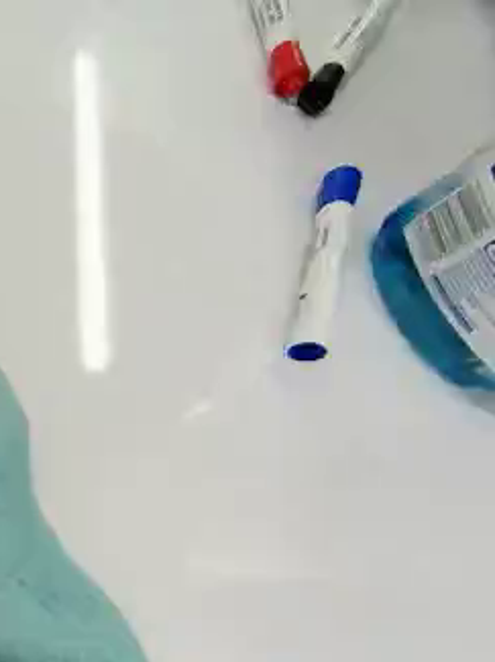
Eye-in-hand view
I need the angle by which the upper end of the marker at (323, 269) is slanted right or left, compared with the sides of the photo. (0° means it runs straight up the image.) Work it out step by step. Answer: Ends: upper (343, 166); lower (302, 361)
Result: 12° right.
